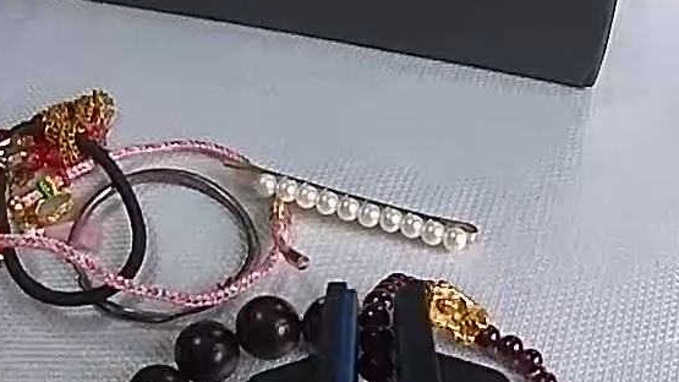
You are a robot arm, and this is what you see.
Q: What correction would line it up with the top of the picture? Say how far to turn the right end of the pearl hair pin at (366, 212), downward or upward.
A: turn it 16° upward
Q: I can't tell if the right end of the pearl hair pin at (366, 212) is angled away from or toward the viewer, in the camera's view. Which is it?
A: toward the viewer
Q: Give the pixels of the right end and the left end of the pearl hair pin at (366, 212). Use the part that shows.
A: (477, 242) and (255, 180)
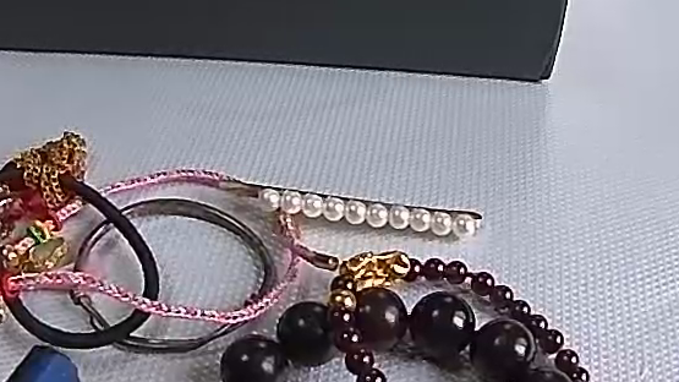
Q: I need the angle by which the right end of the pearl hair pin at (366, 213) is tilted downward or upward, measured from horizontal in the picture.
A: 8° downward
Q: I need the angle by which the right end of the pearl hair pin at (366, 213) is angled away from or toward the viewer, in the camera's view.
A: 0°
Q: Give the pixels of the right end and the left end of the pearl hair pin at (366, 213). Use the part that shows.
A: (479, 227) and (253, 197)
